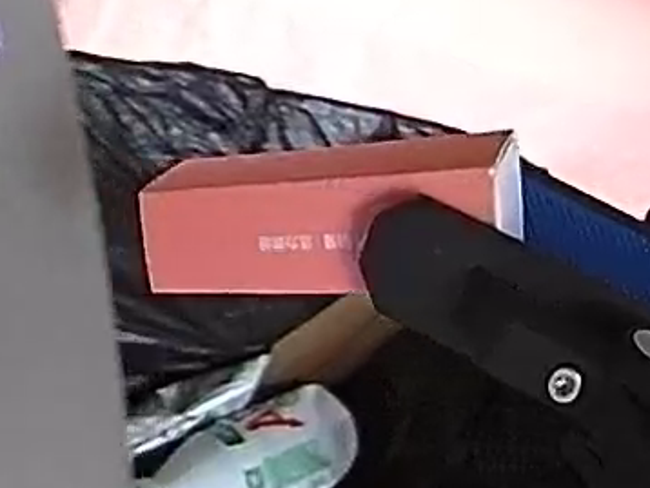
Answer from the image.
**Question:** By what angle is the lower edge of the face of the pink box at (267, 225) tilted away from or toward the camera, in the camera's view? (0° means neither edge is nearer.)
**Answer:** 18 degrees away from the camera

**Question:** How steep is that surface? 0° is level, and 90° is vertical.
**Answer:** 78 degrees

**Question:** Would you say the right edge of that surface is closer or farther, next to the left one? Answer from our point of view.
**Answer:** closer

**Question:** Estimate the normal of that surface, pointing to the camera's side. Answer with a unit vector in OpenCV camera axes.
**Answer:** [-0.33, 0.29, -0.90]

